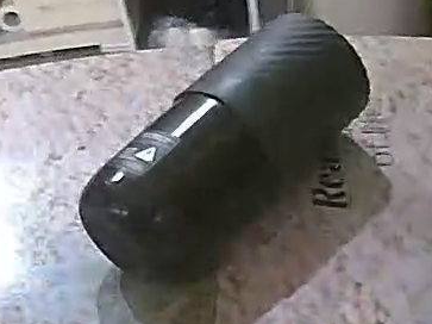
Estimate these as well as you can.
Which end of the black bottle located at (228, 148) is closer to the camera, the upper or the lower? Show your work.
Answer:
Ends: upper (343, 35); lower (116, 266)
Axis, lower to upper (right, down, forward): [0.62, -0.65, 0.43]
Result: lower
